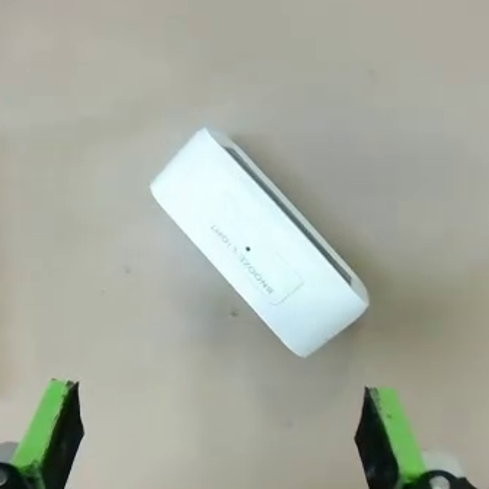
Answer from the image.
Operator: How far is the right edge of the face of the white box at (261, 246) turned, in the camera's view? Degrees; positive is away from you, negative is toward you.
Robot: -6
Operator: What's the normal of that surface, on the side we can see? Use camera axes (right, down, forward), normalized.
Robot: [-0.13, 0.07, -0.99]
